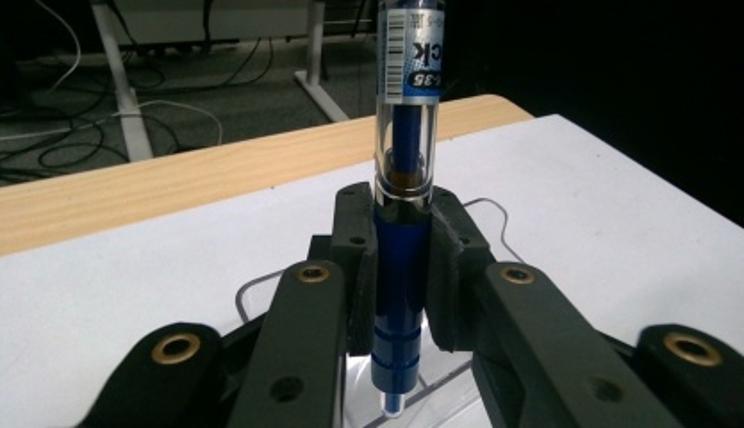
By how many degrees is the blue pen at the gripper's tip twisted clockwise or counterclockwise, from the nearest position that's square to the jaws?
1° CW.

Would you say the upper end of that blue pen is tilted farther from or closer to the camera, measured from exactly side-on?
Closer.

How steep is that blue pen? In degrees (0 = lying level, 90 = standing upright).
56°.

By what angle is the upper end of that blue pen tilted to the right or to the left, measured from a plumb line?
18° left.

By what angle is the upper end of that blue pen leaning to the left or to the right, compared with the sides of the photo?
2° right.

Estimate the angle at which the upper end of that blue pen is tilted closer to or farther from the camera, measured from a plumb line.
30° farther.

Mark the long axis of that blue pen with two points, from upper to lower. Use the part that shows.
x=412, y=0 and x=395, y=417

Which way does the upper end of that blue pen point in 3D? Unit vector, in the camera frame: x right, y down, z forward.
(0.02, -0.98, -0.20)

